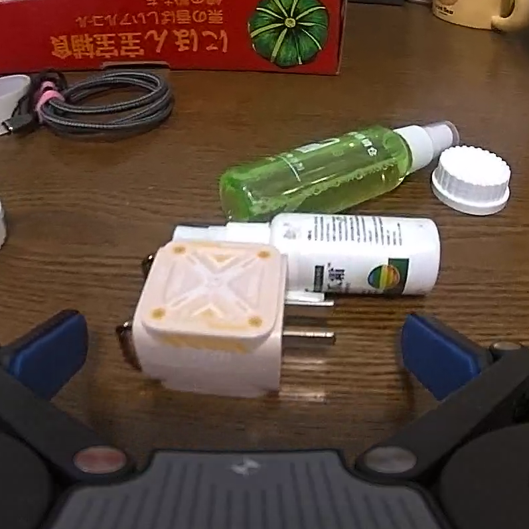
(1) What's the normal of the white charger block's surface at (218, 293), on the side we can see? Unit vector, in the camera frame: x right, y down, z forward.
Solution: x=-0.02, y=-0.71, z=-0.70
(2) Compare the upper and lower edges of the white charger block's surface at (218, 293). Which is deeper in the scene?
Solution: the upper edge
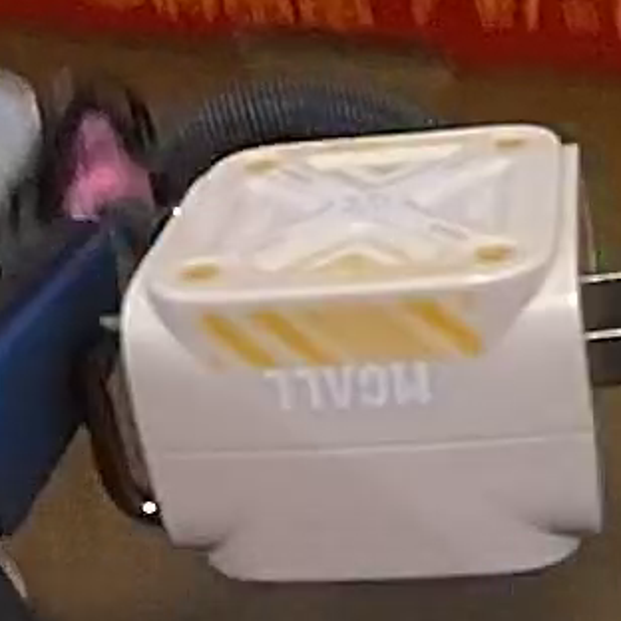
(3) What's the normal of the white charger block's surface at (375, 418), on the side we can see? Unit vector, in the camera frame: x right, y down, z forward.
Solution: x=-0.13, y=0.37, z=-0.92
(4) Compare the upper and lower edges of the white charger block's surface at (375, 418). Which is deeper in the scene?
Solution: the lower edge
